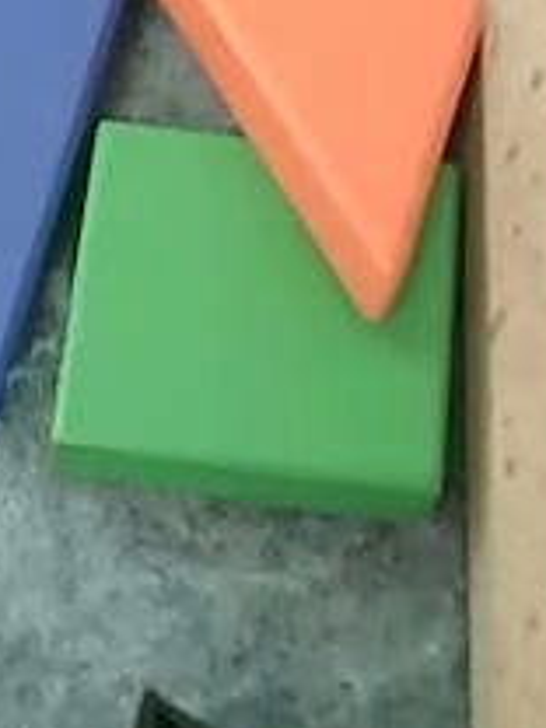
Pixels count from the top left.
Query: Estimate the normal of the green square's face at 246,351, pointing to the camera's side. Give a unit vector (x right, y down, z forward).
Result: [0.15, -0.36, -0.92]
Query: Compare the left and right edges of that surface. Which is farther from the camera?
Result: Right
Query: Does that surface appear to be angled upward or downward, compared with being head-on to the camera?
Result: Up
